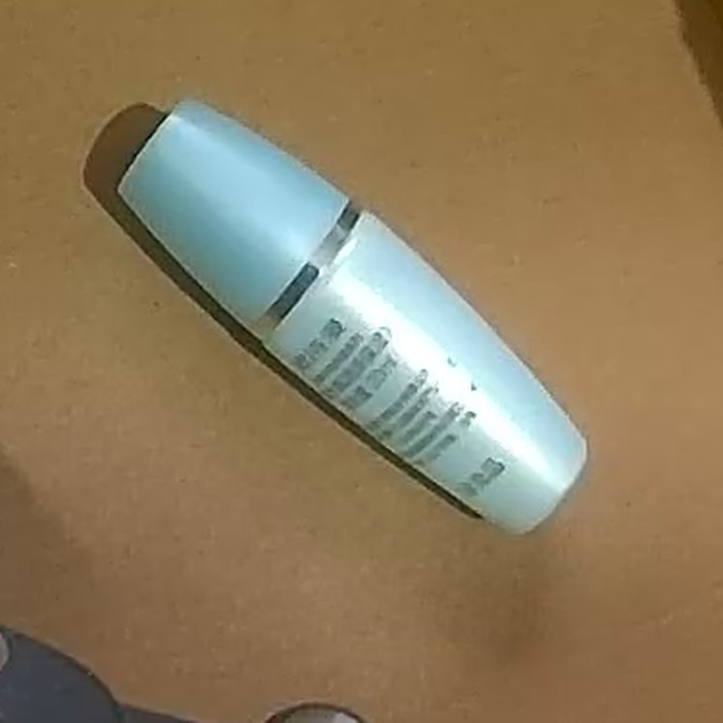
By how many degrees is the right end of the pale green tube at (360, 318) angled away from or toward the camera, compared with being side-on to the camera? away from the camera by 4°
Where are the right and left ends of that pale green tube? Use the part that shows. (559, 503) and (149, 138)
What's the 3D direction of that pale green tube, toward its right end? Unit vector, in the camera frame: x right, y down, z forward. (0.76, 0.65, 0.09)
